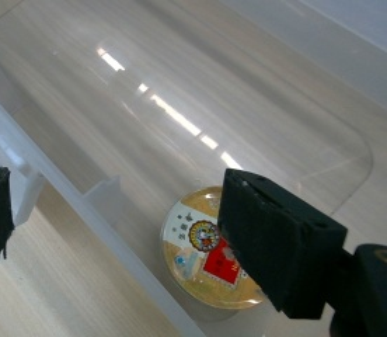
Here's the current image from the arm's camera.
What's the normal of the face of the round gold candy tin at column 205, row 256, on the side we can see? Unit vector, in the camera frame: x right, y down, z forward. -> (0.18, -0.34, -0.92)
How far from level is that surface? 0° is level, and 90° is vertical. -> 2 deg
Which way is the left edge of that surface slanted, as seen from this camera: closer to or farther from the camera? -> Closer to the camera
